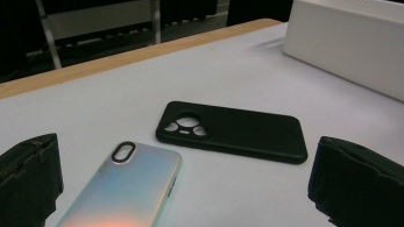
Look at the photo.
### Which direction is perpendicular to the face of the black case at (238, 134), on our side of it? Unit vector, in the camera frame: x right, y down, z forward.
[0.09, -0.80, -0.59]

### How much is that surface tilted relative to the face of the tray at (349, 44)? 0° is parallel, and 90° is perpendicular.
87°

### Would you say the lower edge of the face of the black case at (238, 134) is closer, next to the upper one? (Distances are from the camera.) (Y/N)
Y

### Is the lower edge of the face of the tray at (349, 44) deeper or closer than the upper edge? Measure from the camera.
deeper

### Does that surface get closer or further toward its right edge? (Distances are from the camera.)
closer

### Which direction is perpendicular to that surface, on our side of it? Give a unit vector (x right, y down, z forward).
[-0.77, 0.36, -0.52]

